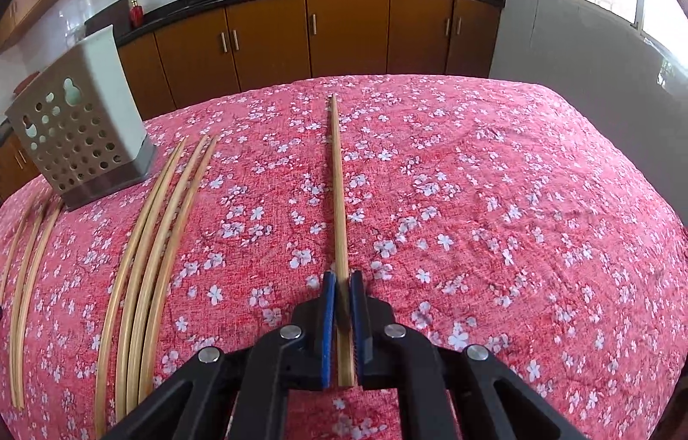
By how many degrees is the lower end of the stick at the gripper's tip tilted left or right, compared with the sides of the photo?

right by 3 degrees

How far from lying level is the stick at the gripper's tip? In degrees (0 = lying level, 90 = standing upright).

2 degrees

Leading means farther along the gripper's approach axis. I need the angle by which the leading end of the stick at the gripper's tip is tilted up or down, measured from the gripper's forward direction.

up by 33 degrees

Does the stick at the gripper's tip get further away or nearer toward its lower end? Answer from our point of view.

nearer

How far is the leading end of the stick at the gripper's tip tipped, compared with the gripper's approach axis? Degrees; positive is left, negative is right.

3

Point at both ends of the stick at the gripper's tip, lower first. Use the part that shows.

x=347, y=387 and x=334, y=94

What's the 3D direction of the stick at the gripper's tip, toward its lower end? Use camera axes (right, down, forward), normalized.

(0.04, 0.75, -0.66)

